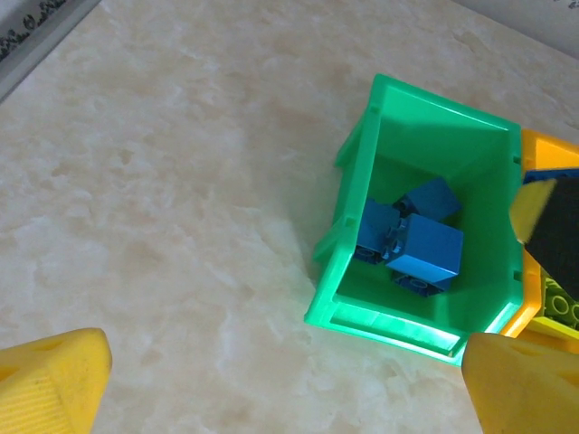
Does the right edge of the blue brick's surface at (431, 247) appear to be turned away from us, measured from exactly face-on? yes
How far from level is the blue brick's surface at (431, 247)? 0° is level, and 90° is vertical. 2°
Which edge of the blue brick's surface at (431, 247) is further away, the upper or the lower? the upper edge
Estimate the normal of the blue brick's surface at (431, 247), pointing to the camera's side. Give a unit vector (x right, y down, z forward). (0.18, -0.34, -0.92)
